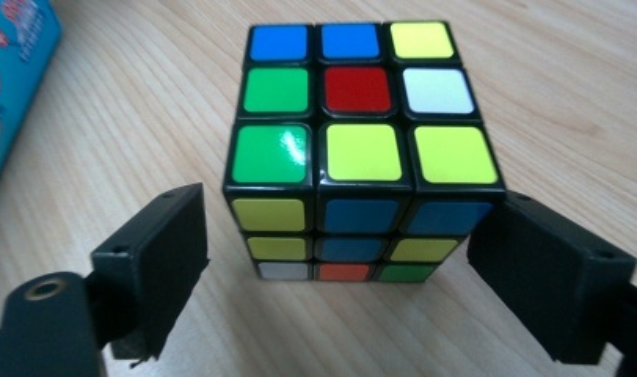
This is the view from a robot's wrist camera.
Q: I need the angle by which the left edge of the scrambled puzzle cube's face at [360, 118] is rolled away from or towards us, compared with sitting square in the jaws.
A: 2 degrees away.
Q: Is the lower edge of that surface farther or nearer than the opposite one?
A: Nearer.
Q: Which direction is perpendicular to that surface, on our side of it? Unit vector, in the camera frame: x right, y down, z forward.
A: (0.02, -0.51, -0.86)
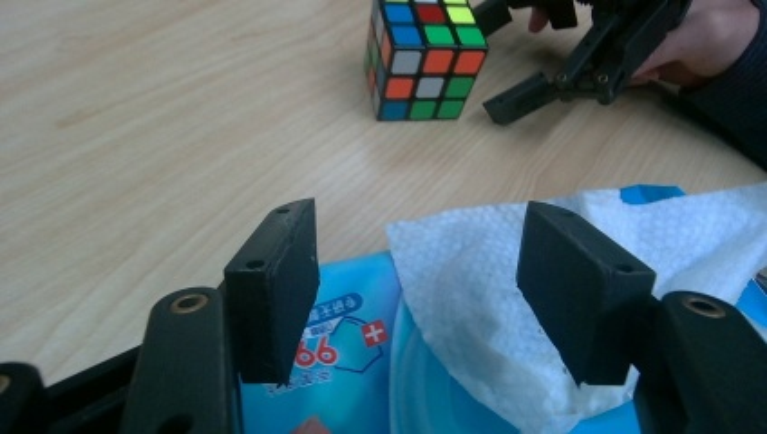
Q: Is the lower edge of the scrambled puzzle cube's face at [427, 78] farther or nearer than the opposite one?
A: Farther.
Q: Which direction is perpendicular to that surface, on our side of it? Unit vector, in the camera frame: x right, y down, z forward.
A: (0.17, 0.86, -0.49)
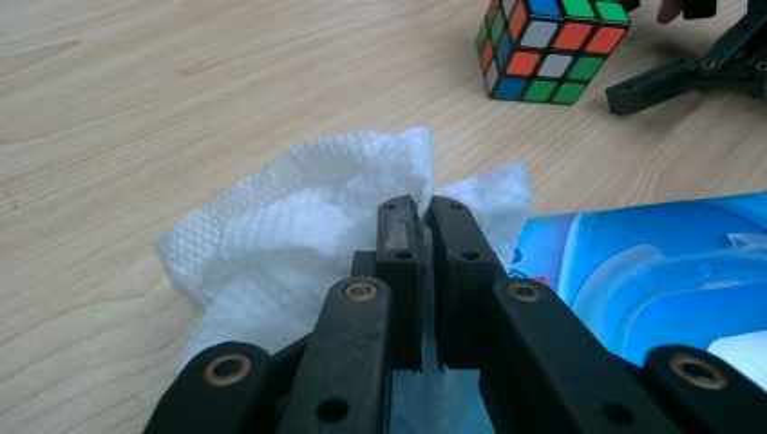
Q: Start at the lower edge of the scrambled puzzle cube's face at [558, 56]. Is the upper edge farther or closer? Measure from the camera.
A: Closer.
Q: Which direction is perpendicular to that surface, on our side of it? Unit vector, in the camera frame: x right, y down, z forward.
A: (0.02, 0.87, -0.50)
